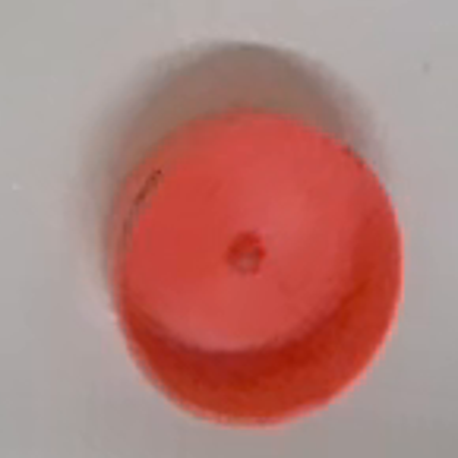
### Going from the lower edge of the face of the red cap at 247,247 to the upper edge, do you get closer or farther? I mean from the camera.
closer

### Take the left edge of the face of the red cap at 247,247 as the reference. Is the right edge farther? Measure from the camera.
yes

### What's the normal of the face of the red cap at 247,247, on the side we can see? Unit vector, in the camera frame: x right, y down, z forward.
(0.21, 0.22, -0.95)

